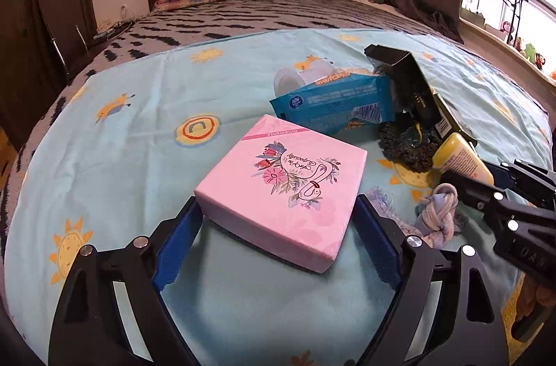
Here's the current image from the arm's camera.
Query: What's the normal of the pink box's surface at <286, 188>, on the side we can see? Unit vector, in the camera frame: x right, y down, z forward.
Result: [0.04, -0.57, -0.82]
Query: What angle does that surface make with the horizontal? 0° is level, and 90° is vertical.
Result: 3°
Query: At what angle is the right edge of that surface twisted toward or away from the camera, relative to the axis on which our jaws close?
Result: away by 1°
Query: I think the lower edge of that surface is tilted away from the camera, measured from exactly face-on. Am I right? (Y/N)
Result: N
